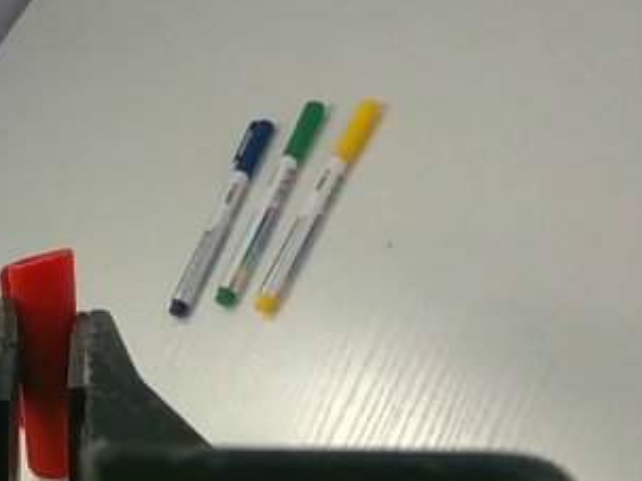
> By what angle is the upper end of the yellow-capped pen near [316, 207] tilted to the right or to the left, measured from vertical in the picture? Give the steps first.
Ends: upper [372, 100]; lower [261, 310]
Result: 28° right
